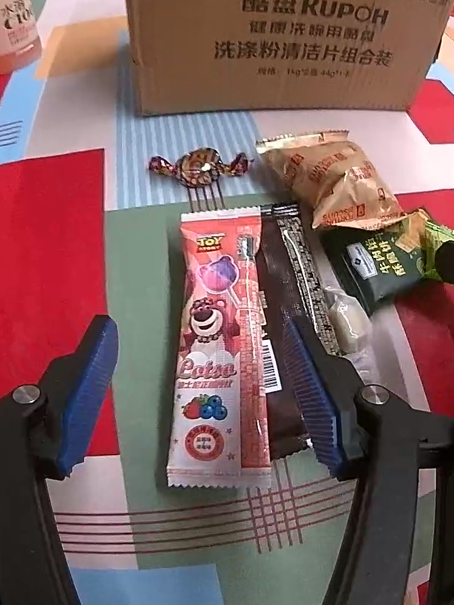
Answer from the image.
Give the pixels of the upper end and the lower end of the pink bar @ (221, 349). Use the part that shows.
(217, 207) and (223, 488)
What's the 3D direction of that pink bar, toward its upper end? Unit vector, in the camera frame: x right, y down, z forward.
(-0.03, -0.93, 0.38)
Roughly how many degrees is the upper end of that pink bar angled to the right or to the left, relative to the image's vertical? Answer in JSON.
{"direction": "left", "degrees": 1}
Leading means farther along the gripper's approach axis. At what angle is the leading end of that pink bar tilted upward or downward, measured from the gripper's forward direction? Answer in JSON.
{"direction": "up", "degrees": 41}
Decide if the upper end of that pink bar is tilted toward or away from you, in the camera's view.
away
